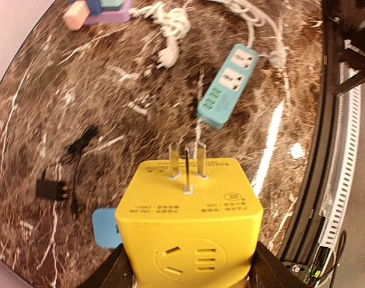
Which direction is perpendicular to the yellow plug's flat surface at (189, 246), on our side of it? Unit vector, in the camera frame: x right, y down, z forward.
(-0.02, 0.25, -0.97)

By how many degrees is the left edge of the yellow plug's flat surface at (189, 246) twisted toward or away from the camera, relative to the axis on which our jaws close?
0°

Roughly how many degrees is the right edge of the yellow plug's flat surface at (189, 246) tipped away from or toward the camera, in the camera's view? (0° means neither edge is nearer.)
0°

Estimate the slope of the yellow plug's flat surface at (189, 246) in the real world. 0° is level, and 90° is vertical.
25°

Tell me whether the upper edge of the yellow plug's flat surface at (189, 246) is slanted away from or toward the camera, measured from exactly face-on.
toward

